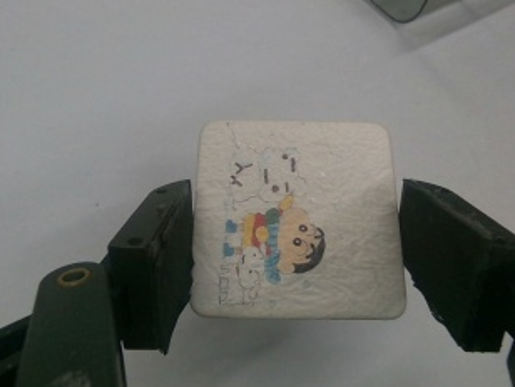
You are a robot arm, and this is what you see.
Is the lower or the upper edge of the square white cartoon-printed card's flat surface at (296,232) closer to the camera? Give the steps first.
Normal (right, down, forward): x=-0.01, y=-0.31, z=-0.95
Result: Lower

